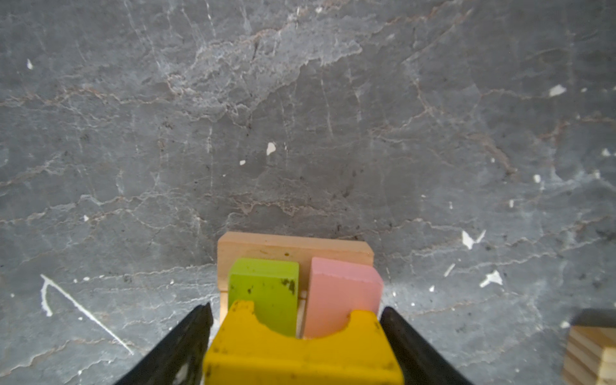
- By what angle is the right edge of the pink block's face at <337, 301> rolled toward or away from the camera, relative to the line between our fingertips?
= toward by 7°
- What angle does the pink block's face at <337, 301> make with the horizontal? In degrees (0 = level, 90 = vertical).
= 6°
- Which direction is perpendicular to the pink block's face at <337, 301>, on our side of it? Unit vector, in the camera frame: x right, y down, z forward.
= [-0.06, 0.04, -1.00]
